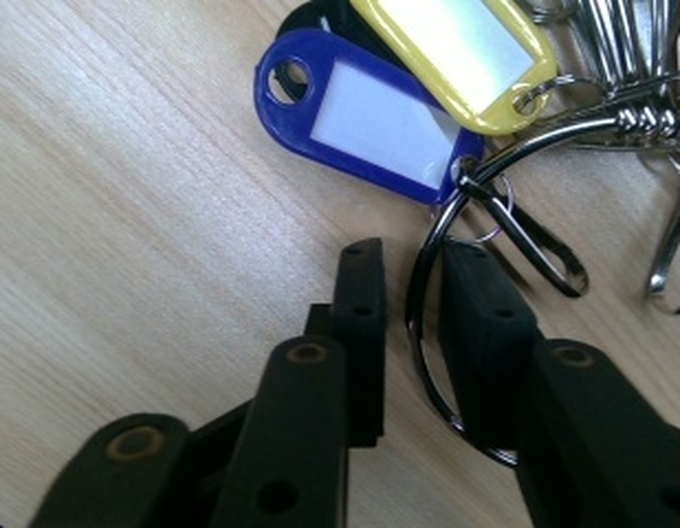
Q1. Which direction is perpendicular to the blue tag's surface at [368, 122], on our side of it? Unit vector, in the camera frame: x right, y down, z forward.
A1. [-0.05, 0.26, -0.96]

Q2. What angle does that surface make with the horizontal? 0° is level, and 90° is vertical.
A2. 1 degree.

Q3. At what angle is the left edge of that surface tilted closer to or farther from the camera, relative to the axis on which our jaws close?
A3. 1 degree closer.

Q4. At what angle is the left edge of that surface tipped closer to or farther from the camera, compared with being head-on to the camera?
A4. 0 degrees.

